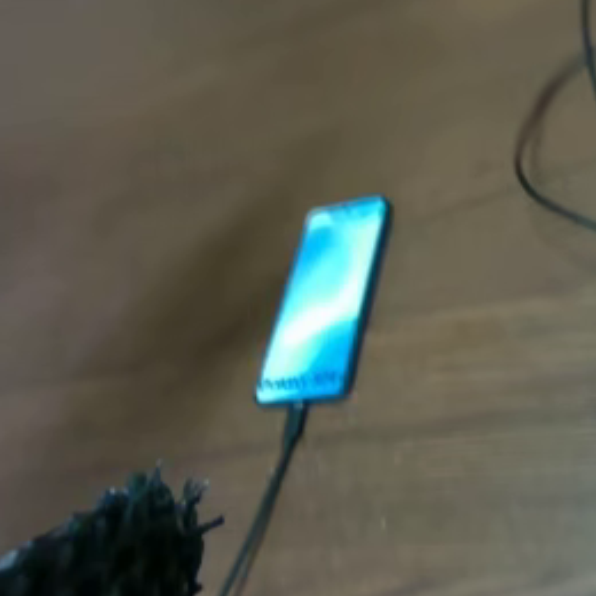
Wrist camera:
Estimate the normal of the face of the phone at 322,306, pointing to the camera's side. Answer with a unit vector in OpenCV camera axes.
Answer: x=-0.62, y=-0.47, z=-0.62
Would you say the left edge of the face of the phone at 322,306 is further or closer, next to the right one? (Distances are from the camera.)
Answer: further
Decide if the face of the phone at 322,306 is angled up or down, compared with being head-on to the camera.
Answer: up
